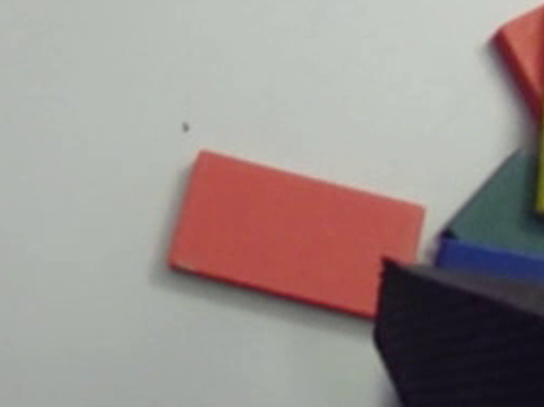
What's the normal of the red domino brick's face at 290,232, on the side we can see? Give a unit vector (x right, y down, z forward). [0.10, -0.17, -0.98]
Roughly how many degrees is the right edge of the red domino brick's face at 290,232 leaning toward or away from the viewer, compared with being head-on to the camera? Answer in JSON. {"direction": "away", "degrees": 7}
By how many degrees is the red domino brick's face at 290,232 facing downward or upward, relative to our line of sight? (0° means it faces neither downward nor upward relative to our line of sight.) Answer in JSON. {"direction": "up", "degrees": 8}
